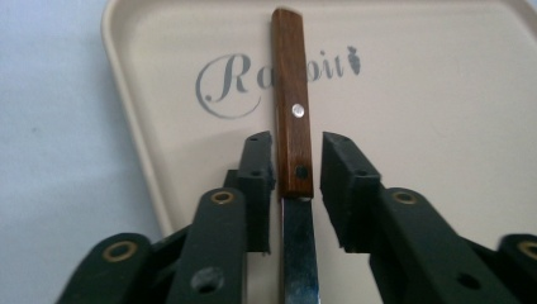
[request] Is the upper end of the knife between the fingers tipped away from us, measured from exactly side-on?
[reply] yes
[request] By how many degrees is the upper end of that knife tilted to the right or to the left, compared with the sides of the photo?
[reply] left by 4 deg
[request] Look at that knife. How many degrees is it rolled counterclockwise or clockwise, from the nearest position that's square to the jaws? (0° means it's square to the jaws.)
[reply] CCW by 3 deg
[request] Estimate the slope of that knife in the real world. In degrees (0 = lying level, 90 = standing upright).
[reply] 3 deg
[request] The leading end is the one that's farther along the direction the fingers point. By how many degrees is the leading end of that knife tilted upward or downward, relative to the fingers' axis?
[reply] up by 54 deg
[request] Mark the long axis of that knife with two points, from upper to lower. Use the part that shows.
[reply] [283, 7] and [302, 303]
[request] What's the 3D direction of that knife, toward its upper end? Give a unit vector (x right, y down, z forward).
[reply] x=-0.03, y=-0.95, z=0.30
